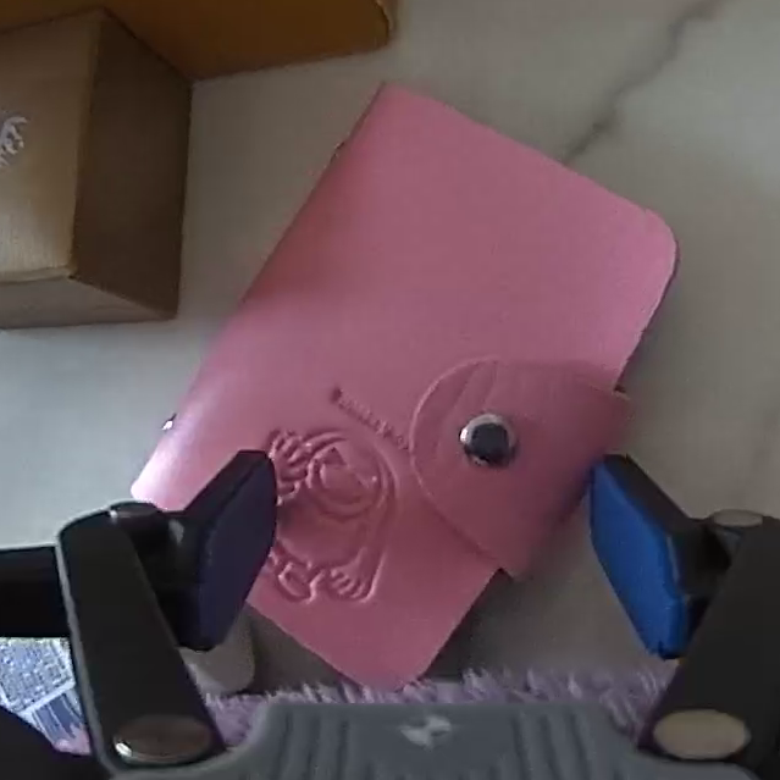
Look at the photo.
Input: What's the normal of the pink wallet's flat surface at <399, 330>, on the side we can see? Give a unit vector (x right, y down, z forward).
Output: [-0.32, -0.13, -0.94]
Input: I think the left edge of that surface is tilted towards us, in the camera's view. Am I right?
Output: no
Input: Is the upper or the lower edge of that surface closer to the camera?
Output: lower
